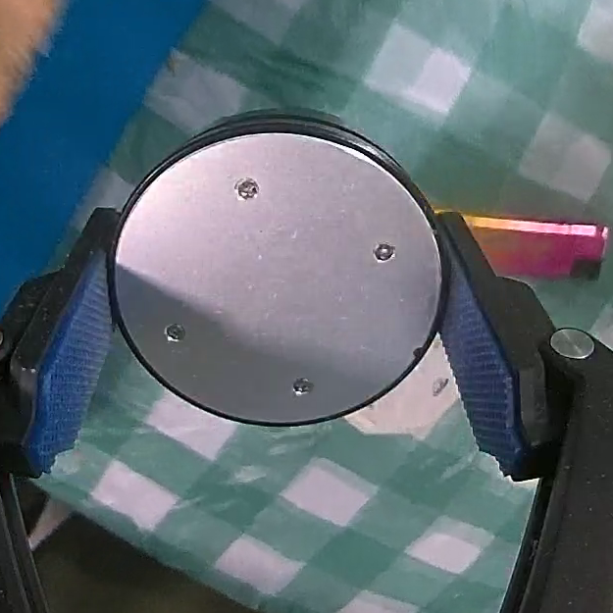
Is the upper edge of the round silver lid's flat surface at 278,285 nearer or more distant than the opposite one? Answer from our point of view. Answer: Nearer
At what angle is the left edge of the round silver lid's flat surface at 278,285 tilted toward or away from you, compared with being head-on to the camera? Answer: Away by 2 deg
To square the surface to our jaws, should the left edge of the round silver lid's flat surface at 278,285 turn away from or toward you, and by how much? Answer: Turn it toward me by 3 deg
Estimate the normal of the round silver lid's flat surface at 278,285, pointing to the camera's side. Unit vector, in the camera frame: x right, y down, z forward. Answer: [0.01, 0.41, -0.91]
